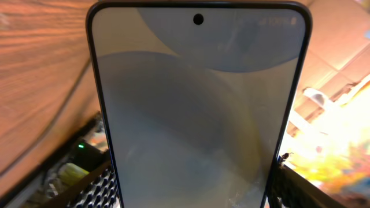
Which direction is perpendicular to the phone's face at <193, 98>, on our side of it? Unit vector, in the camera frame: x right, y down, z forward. [-0.04, 0.38, -0.92]
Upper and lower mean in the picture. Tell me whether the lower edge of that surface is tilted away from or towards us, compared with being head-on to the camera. Away from us.
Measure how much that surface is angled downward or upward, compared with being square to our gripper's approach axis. 4° upward.
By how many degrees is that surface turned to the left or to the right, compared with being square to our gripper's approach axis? 2° to the left.
